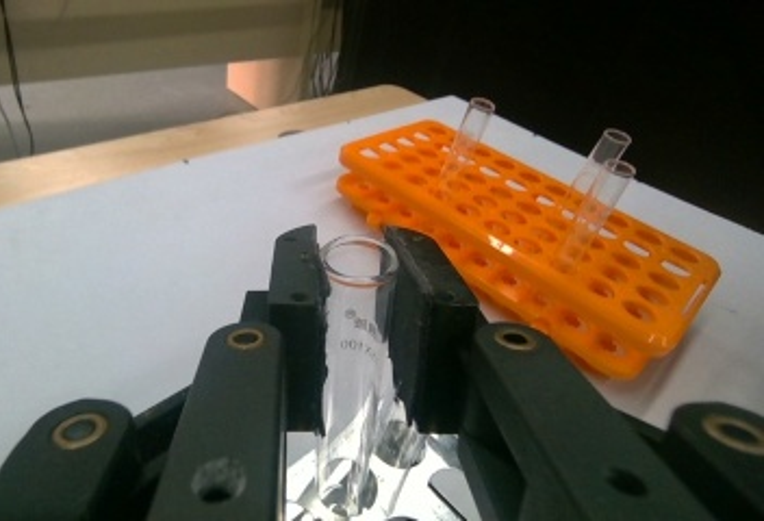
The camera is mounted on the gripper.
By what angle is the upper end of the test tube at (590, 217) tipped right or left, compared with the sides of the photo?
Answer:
30 degrees right
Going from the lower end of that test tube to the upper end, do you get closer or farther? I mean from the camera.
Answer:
closer
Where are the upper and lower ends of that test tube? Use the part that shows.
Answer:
(623, 160) and (559, 269)
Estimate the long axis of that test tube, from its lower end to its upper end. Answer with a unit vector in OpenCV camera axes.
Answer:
x=0.14, y=-0.70, z=-0.70
